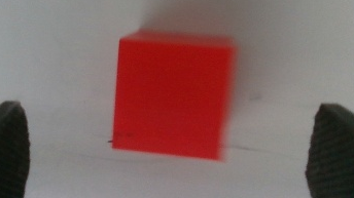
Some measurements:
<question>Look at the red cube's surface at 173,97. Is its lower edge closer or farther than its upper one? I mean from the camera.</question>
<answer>Farther.</answer>
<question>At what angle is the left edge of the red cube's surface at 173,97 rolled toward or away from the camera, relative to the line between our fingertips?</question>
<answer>Away by 9 degrees.</answer>
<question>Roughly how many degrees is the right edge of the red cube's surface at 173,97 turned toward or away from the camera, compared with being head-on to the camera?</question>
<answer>Toward by 5 degrees.</answer>
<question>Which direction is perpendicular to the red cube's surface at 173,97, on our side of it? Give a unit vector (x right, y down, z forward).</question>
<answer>x=-0.08, y=0.25, z=-0.96</answer>
